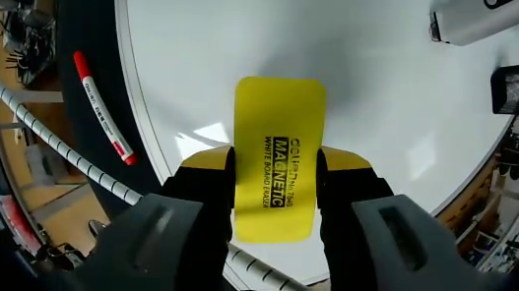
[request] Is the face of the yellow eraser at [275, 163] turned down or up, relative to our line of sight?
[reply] Down.
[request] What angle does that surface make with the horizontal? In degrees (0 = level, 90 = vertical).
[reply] 2 deg.
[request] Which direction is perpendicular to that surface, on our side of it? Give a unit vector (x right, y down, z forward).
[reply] x=-0.01, y=0.25, z=-0.97
